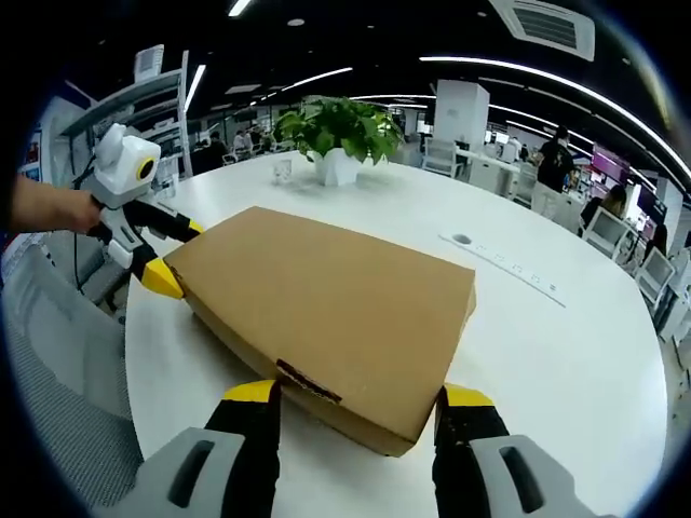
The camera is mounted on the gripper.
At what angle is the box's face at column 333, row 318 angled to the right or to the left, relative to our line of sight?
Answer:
left by 4°
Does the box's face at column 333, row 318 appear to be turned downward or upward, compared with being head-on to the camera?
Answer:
up
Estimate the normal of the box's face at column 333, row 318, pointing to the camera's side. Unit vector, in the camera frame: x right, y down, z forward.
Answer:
(-0.02, -0.83, -0.56)
